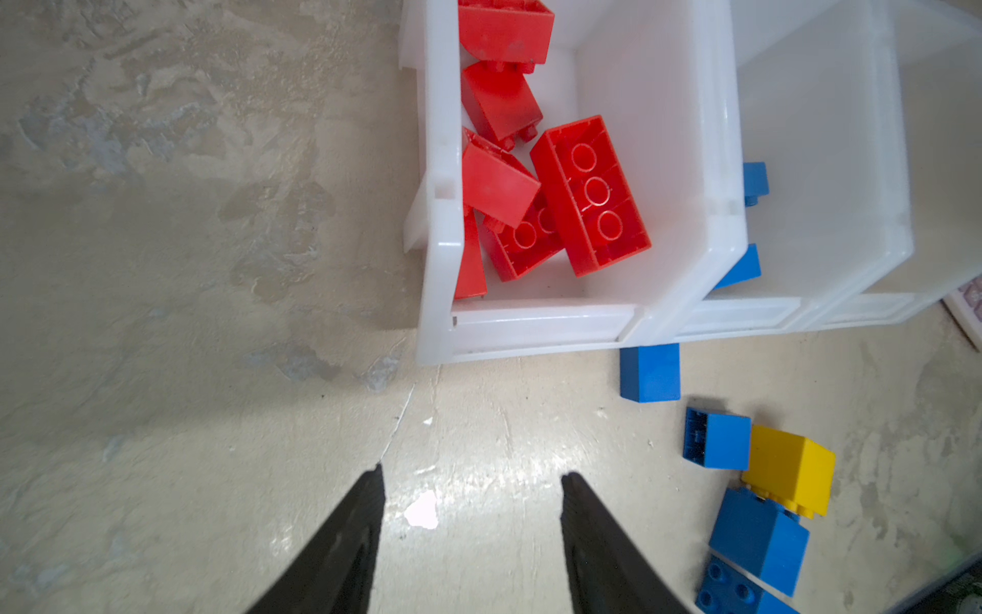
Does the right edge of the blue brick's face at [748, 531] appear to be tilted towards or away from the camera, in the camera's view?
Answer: Towards
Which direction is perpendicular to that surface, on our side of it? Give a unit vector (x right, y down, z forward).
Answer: [-0.79, -0.51, -0.33]
